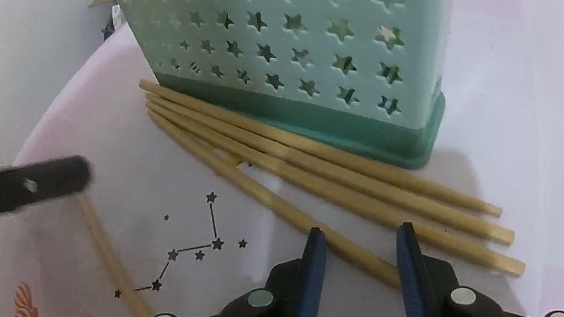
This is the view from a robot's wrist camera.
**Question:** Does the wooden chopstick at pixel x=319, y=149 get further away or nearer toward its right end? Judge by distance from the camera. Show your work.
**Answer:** Ends: right x=501, y=214; left x=139, y=83
Axis, left to right (right, down, forward): x=0.84, y=0.33, z=-0.43
Result: nearer

